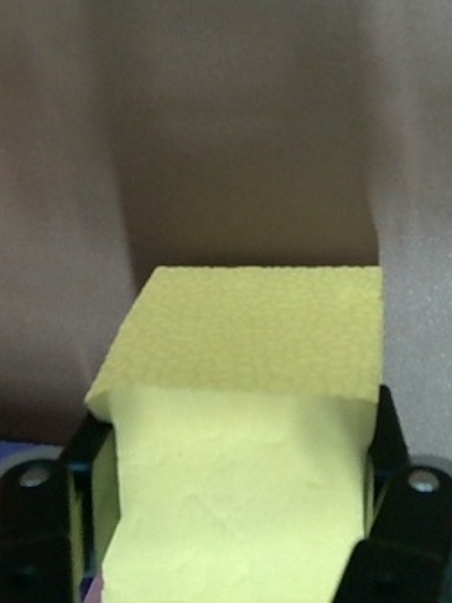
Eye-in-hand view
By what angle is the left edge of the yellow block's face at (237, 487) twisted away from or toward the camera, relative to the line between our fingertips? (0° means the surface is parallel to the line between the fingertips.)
4° away
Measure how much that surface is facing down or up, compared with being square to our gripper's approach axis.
9° down
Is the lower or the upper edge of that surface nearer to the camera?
Upper
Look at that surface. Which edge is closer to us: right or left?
Right
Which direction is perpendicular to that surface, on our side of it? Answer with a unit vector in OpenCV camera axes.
x=-0.15, y=0.40, z=-0.90
